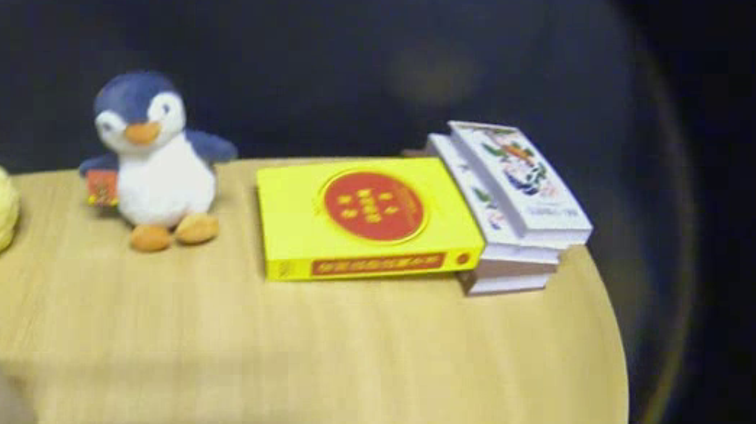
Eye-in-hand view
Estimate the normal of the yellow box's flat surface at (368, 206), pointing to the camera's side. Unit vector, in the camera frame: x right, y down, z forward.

(0.12, -0.76, -0.64)

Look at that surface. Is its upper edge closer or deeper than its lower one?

Deeper.

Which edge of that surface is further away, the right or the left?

The right edge.

